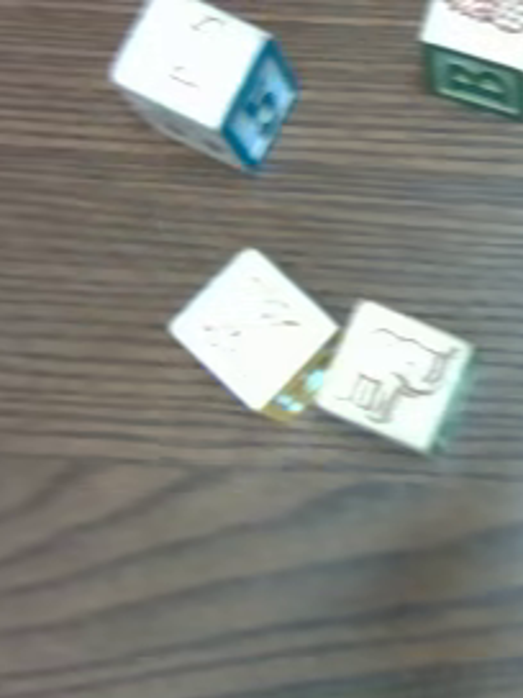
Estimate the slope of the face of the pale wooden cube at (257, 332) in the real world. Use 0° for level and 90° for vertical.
1 degree
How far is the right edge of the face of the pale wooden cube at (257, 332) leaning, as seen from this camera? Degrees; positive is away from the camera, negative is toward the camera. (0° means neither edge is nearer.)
-18
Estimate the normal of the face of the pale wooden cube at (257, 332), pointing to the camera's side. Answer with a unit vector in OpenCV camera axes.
[-0.30, -0.18, -0.94]
